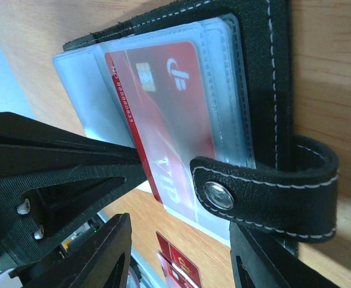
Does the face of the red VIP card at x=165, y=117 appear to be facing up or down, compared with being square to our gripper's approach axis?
down
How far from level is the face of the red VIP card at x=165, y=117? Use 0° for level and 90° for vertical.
4 degrees
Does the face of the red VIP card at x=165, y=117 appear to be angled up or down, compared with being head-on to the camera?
down
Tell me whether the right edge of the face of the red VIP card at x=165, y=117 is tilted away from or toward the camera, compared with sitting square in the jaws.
toward
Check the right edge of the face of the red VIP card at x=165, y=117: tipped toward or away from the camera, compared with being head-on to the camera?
toward
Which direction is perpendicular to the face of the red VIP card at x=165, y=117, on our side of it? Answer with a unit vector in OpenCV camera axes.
[-0.69, 0.47, -0.55]
